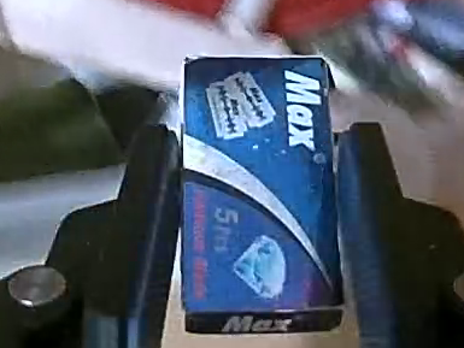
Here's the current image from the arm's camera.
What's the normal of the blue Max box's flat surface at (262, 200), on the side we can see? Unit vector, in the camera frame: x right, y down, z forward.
[0.00, -0.28, -0.96]

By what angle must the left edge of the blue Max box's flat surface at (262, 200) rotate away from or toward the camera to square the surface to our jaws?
Turn it away from the camera by 2 degrees

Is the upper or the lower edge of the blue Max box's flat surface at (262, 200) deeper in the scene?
The upper edge

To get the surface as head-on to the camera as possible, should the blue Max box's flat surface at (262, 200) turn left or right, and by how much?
Turn it left by 2 degrees

